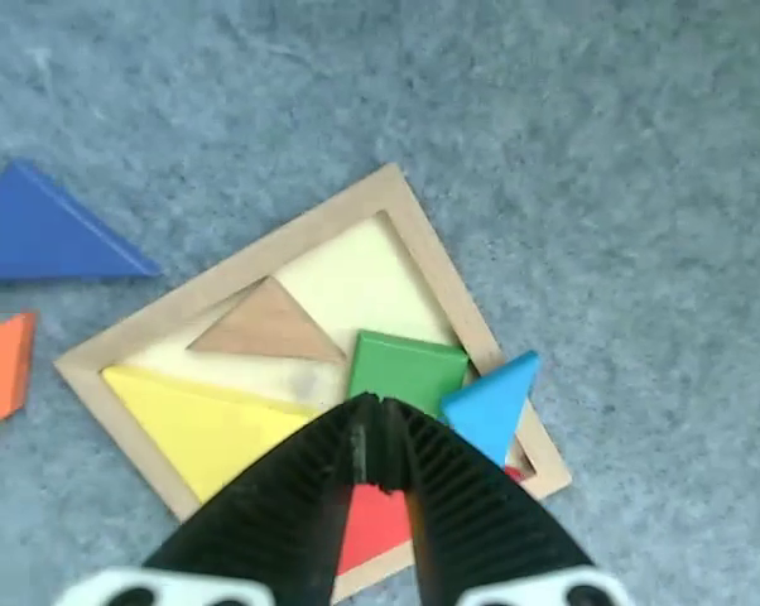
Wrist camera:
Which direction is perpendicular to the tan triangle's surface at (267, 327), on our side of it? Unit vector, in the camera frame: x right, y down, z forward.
(-0.02, 0.27, -0.96)
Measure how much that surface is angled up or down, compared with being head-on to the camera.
18 degrees down
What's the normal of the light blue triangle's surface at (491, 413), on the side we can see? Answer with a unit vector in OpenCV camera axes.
(-0.03, 0.32, -0.95)
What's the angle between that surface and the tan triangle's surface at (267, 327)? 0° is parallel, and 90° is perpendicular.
3 degrees
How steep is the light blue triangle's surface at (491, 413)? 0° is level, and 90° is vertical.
5 degrees
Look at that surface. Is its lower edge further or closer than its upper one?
further
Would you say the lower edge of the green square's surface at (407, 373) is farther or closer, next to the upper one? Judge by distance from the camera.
farther
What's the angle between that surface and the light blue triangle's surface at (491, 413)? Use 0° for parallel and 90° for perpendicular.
6 degrees
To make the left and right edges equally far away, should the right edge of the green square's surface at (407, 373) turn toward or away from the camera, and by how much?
turn it 4 degrees toward the camera
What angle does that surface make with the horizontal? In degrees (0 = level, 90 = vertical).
2 degrees
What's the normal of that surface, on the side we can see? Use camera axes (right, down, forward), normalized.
(0.03, 0.23, -0.97)
